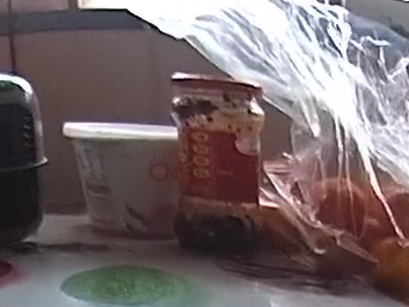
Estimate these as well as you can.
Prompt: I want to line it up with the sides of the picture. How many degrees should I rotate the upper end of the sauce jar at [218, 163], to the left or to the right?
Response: 0 degrees

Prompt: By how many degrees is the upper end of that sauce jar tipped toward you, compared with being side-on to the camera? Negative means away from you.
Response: 6

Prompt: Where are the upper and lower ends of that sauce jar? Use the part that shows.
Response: [216, 76] and [217, 252]

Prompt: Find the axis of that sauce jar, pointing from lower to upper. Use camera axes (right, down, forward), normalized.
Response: x=0.05, y=-1.00, z=-0.08

